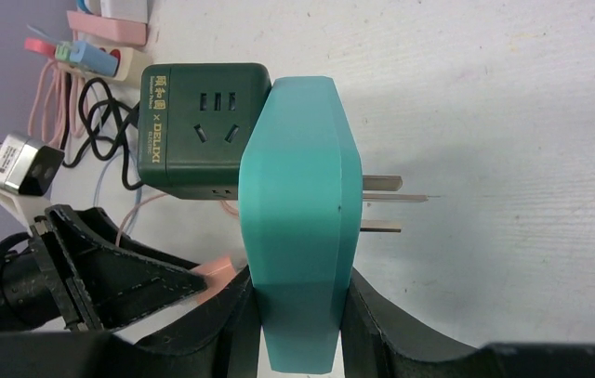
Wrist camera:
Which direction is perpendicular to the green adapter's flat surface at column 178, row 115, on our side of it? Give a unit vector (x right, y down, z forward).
(-0.05, -0.18, -0.98)

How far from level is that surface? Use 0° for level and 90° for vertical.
35 deg.

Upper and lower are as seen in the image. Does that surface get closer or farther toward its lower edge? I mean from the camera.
Closer.

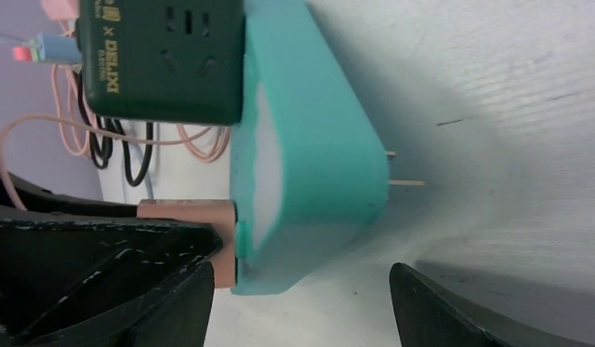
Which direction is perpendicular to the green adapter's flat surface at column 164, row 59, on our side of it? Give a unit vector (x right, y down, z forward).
(0.23, 0.13, -0.96)

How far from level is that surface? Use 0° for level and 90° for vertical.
65 deg.

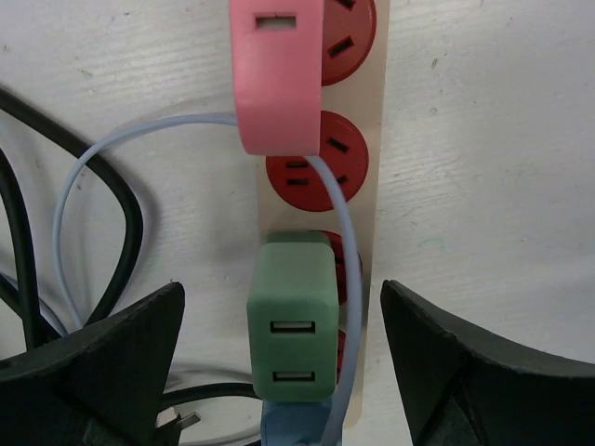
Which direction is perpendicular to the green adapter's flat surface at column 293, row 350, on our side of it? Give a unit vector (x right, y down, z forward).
(0.00, 0.34, -0.94)

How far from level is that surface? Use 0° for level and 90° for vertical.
2 deg.

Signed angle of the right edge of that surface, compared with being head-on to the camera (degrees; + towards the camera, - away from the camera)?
1

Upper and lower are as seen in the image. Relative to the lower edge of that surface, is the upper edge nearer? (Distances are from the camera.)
Yes.

